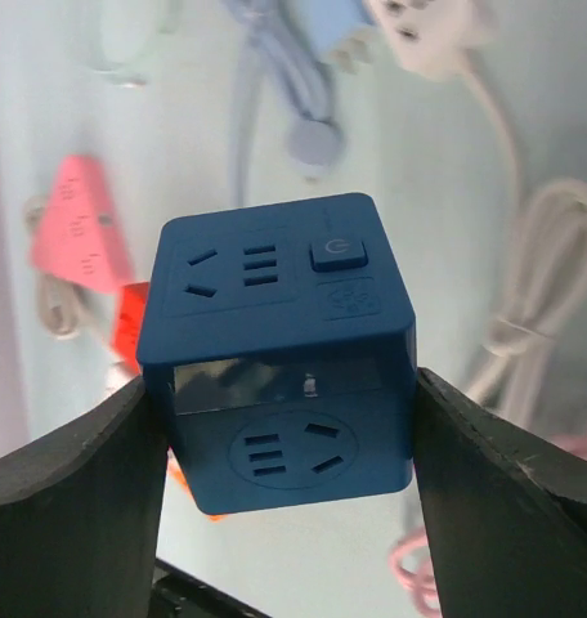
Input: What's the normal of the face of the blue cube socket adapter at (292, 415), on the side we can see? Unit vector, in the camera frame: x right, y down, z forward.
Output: (0.05, 0.56, -0.83)
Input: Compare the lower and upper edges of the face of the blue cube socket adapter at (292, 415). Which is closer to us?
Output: upper
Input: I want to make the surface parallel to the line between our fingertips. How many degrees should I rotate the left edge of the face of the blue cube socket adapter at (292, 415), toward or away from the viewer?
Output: turn it 3 degrees away from the viewer
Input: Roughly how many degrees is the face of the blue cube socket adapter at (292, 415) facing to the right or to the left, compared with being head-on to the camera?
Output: 4 degrees right
